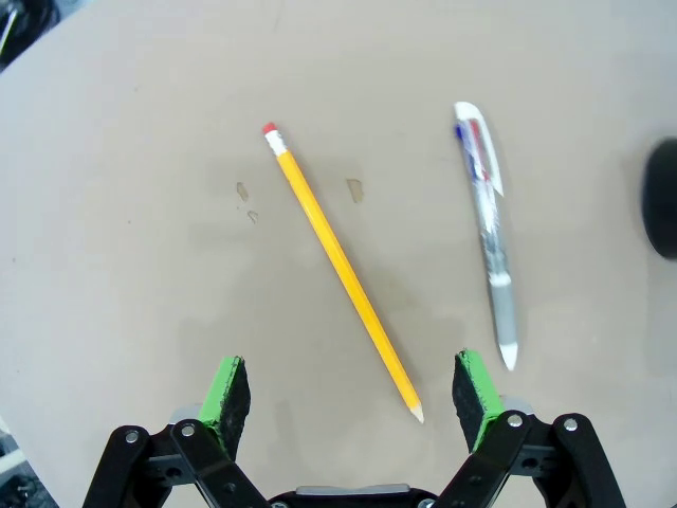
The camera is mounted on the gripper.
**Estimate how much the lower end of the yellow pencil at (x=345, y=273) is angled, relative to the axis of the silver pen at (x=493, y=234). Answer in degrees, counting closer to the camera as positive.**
0

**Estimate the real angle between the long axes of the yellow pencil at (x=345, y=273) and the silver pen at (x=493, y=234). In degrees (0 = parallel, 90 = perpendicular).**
15°.

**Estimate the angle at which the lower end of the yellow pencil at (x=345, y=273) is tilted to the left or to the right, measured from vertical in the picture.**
To the right by 28°.

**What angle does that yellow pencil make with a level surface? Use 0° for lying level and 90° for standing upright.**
1°.

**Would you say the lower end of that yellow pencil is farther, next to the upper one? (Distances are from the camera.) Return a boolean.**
True

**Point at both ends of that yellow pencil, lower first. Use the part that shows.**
(x=424, y=422) and (x=267, y=124)

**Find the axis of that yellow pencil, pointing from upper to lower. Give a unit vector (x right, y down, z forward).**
x=0.46, y=0.88, z=0.09

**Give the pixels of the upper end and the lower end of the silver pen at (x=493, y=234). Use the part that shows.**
(x=464, y=101) and (x=509, y=370)

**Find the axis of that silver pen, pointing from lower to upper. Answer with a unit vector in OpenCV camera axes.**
x=-0.21, y=-0.97, z=-0.10

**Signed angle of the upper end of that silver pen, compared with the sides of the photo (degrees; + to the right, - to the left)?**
-10

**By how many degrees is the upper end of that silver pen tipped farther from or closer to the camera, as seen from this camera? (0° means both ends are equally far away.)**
Closer to the camera by 8°.

